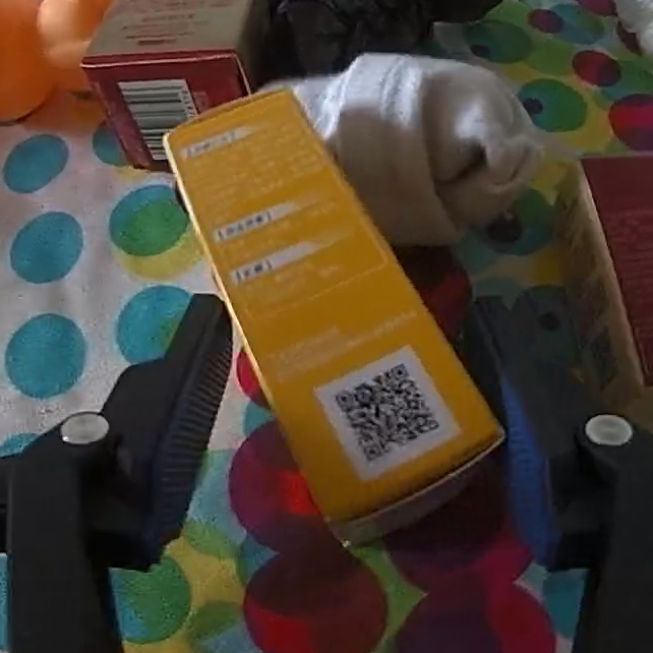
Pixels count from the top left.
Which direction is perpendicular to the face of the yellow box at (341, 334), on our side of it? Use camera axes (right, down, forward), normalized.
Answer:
[-0.06, -0.33, -0.94]
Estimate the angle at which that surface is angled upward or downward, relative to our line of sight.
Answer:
19 degrees up.
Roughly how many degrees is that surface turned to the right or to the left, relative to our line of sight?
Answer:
2 degrees left.
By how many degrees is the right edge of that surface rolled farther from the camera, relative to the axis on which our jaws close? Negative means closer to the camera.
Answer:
-2
